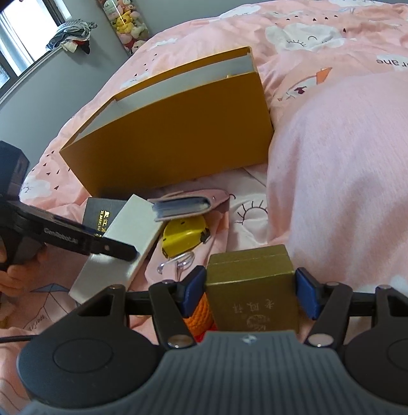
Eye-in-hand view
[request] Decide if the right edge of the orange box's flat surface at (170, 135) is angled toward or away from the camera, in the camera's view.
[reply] Toward
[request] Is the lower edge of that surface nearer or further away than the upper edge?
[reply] Further away
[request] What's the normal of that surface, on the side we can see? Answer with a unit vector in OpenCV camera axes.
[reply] (-0.07, 0.75, -0.66)
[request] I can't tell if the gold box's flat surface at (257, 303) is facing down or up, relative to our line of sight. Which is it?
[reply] Down
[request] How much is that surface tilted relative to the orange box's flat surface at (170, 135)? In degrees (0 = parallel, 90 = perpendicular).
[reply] 31 deg
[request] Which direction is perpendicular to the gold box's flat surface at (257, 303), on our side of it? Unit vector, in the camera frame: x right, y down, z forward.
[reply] (-0.16, 0.30, -0.94)
